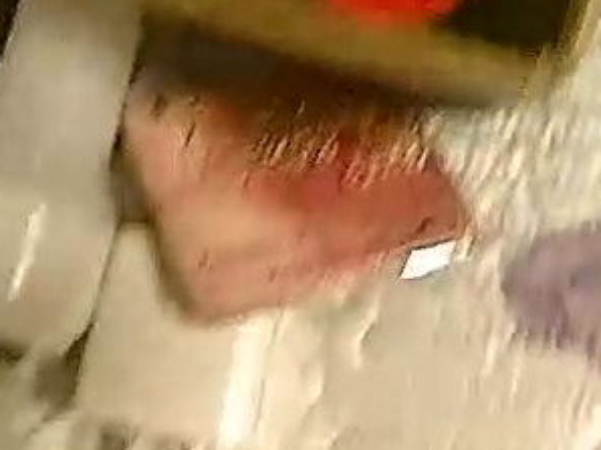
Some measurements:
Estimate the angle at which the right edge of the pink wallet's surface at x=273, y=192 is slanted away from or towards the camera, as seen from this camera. Towards by 5°
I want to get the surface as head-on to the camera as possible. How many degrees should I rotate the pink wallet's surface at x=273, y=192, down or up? Turn it down by 31°
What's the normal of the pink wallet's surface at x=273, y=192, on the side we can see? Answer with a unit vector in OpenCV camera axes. (-0.06, -0.49, -0.87)
